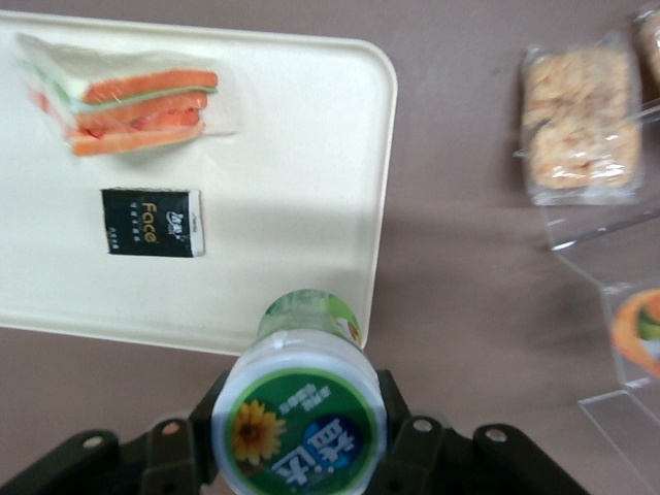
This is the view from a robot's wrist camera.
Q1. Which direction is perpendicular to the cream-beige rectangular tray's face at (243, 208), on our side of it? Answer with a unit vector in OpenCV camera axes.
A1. (-0.08, 0.25, -0.96)

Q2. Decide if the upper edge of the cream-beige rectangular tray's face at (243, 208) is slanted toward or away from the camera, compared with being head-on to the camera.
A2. toward

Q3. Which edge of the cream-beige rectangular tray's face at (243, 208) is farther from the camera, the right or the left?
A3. left

